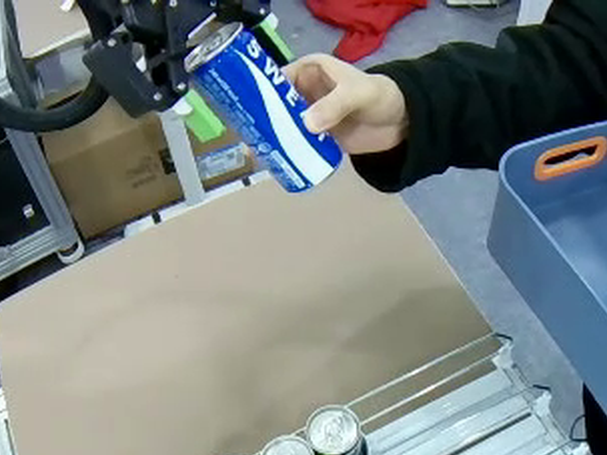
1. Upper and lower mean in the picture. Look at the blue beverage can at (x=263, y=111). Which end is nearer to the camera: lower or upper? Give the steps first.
Ends: lower (x=317, y=185); upper (x=208, y=39)
Axis, upper to lower (right, down, forward): [0.55, 0.71, 0.43]
Result: Upper.
